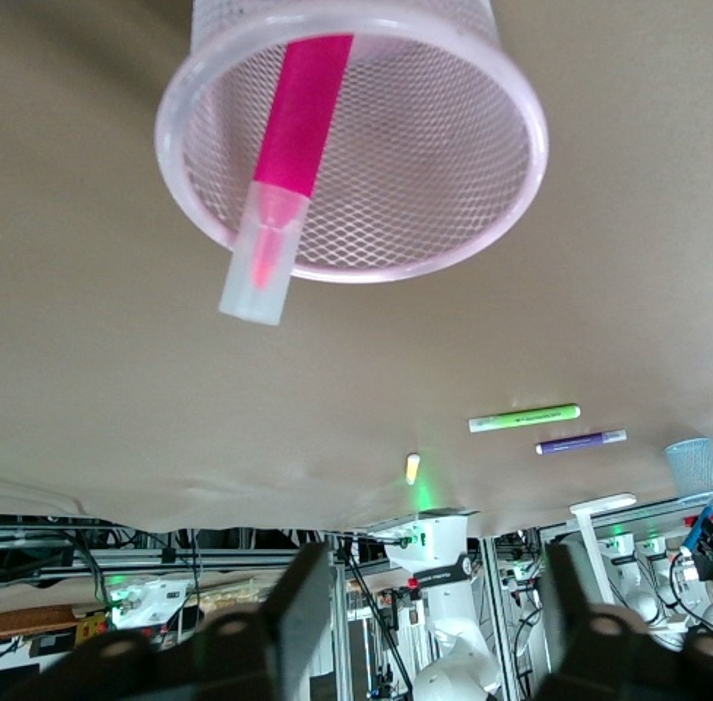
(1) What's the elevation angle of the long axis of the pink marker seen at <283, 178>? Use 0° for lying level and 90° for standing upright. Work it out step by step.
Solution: Ends: upper <322, 23>; lower <249, 320>
Axis, lower to upper (right, down, forward): x=0.23, y=-0.97, z=-0.02
Up: x=0.08, y=0.90, z=-0.42
Result: 59°
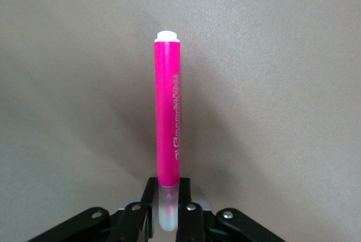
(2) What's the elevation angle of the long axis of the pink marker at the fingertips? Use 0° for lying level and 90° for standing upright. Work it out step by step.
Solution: Ends: upper <168, 30>; lower <169, 230>
Axis, lower to upper (right, down, forward): x=0.01, y=-0.94, z=-0.34
Up: x=-0.05, y=0.28, z=-0.96
Result: 3°
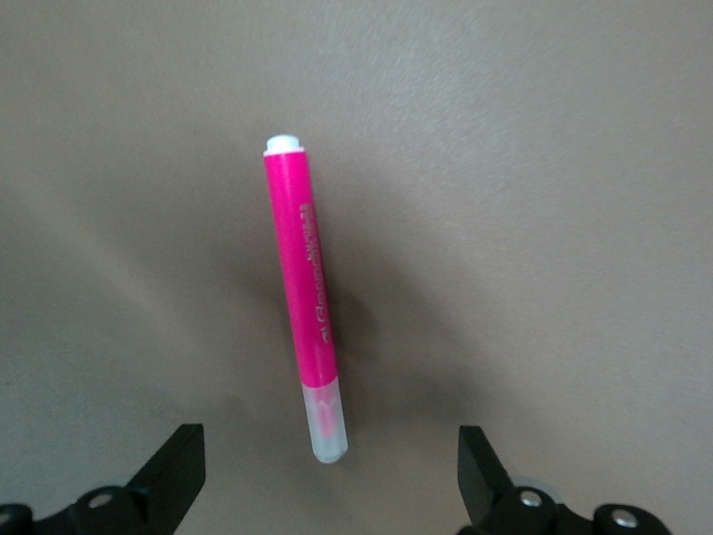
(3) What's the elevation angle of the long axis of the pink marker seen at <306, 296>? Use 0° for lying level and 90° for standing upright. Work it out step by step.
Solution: Ends: lower <333, 462>; upper <281, 135>
Axis, upper to lower (right, down, forward): x=0.11, y=0.95, z=0.30
Up: x=-0.03, y=0.23, z=-0.97
Result: 4°
